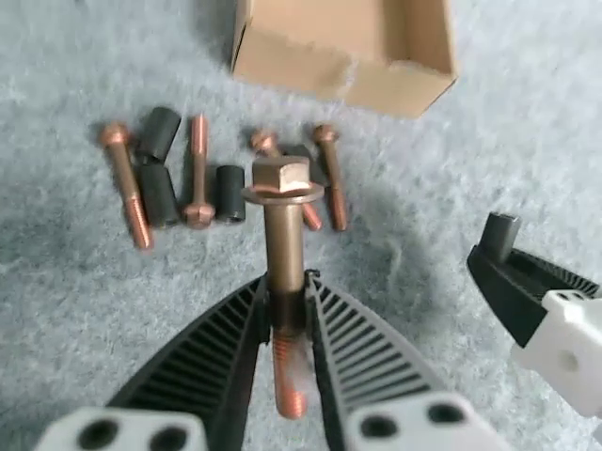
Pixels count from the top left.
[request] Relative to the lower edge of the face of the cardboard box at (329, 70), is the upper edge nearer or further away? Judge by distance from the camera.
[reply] nearer
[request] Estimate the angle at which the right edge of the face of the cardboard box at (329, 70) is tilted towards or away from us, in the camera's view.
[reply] 2° towards us
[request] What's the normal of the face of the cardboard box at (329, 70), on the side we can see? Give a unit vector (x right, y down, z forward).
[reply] x=-0.05, y=0.94, z=-0.33
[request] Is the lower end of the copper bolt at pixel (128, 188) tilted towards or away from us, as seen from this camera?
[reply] towards us
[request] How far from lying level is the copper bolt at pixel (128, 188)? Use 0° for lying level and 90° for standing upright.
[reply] 4°
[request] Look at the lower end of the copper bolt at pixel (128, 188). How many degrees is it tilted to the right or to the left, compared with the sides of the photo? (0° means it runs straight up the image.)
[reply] 15° to the right
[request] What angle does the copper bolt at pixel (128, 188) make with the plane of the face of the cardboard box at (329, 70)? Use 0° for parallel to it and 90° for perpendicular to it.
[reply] 67°
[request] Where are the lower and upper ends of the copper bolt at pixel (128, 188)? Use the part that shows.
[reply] (144, 249) and (110, 122)
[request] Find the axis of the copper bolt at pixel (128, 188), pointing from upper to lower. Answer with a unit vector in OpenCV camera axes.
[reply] x=0.30, y=0.94, z=-0.15
